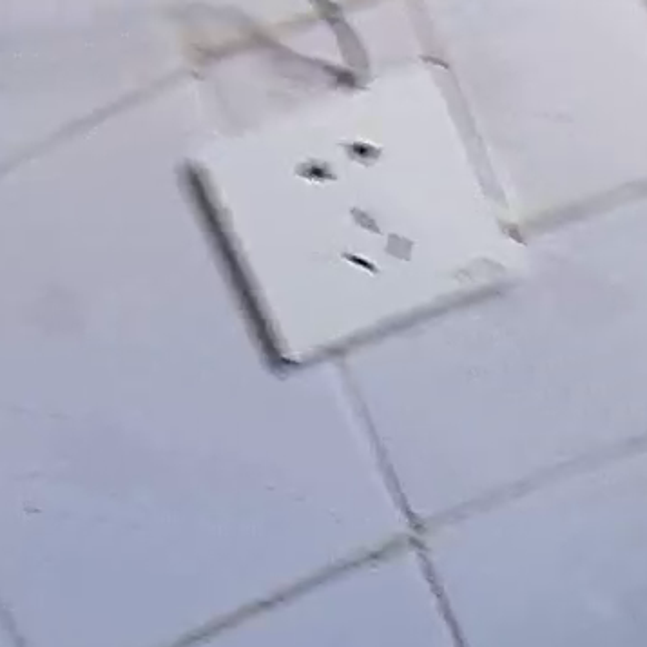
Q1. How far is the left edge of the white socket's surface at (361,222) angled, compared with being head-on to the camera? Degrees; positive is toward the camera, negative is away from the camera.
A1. -3

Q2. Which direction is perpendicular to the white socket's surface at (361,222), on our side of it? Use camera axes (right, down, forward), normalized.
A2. [-0.08, -0.02, -1.00]

